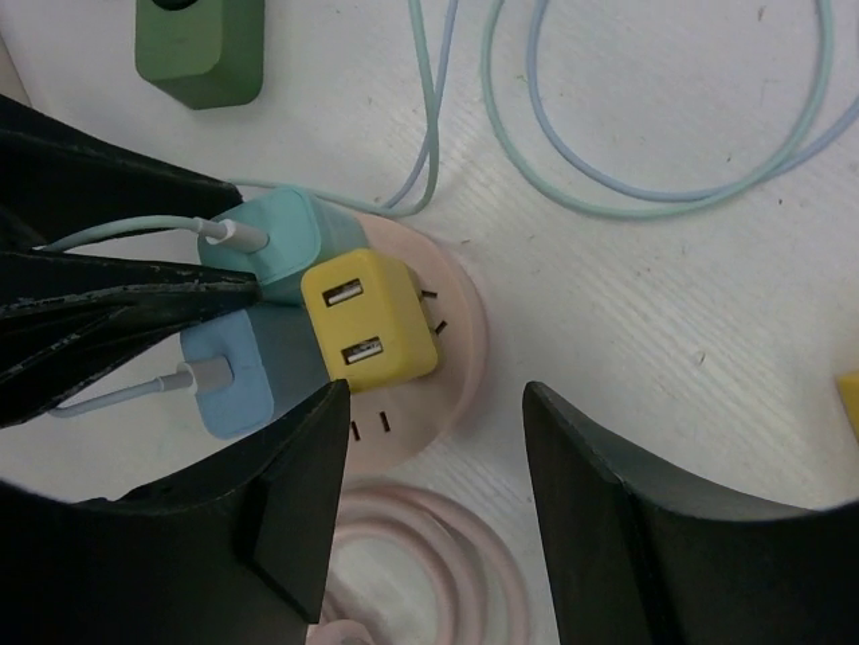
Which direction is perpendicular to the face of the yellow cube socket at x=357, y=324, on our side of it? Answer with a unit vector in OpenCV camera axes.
[-0.21, -0.03, -0.98]
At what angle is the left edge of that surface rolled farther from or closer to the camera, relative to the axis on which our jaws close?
11 degrees farther from the camera
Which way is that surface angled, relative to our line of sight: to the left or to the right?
To the left
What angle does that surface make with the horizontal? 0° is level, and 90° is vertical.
4 degrees
